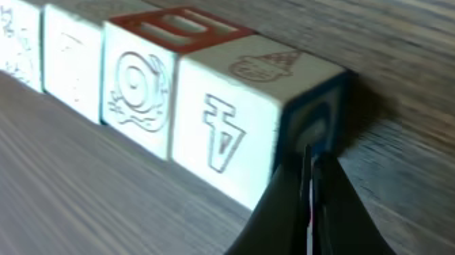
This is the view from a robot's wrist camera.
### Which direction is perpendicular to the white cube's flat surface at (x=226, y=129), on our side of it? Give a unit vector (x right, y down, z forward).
[-0.67, 0.30, -0.68]

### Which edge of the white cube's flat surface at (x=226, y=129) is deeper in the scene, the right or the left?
left

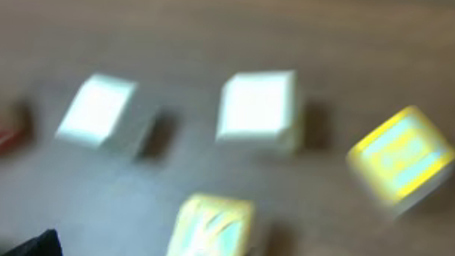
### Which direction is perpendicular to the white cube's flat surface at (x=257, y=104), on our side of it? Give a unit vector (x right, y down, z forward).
[-0.33, -0.28, -0.90]

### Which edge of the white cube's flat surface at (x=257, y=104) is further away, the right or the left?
left

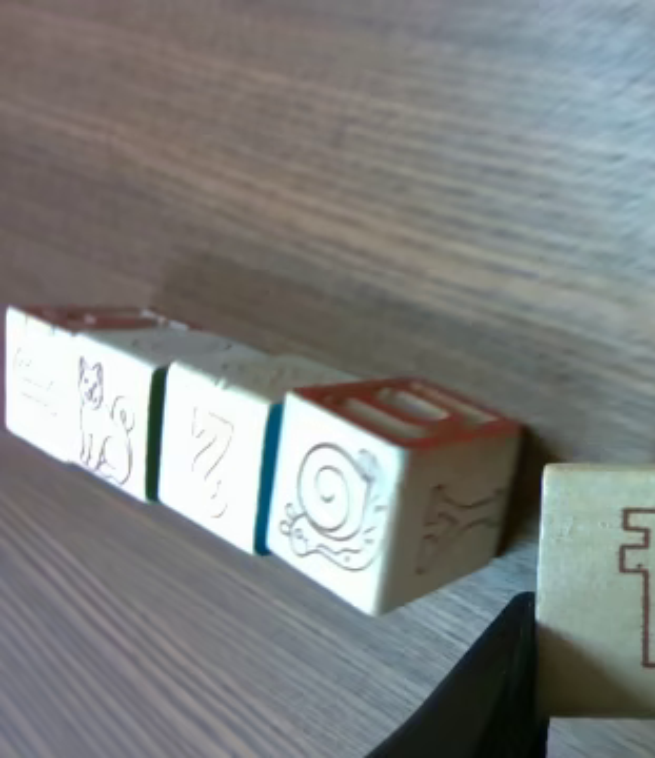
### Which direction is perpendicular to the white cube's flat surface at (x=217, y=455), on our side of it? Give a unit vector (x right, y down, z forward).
[-0.78, 0.08, -0.62]

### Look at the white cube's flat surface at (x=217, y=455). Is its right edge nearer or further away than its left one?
nearer

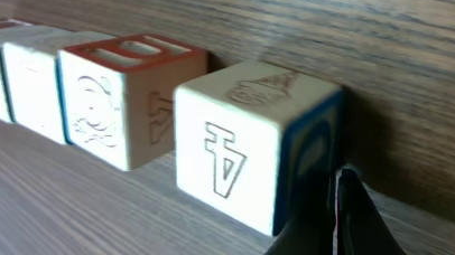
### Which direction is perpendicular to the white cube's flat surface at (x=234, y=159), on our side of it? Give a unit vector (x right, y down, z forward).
[-0.66, 0.34, -0.67]

